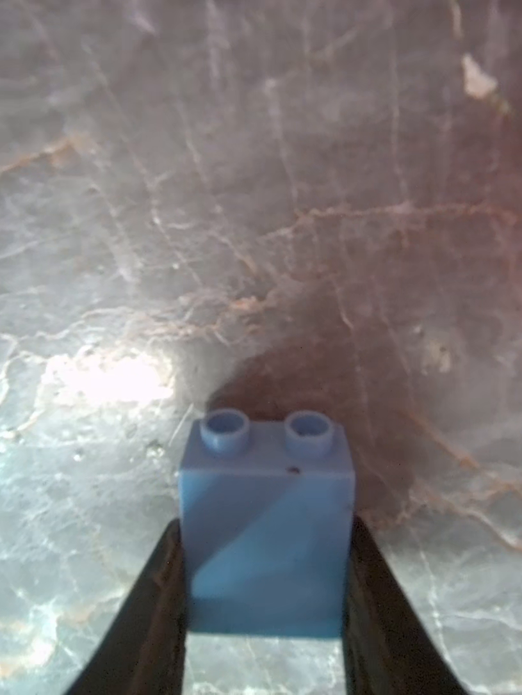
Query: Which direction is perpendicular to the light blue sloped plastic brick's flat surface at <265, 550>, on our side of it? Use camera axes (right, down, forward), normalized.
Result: [-0.04, 0.36, -0.93]
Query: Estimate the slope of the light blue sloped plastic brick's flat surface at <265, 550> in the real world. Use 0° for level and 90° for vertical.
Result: 1 deg.
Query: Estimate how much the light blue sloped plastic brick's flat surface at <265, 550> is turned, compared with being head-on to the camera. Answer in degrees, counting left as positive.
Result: 3
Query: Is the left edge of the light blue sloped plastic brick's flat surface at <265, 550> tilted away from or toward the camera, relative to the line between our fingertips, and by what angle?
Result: 3 deg away.
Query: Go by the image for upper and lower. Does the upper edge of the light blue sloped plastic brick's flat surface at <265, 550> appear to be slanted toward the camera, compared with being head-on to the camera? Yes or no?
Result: Yes.
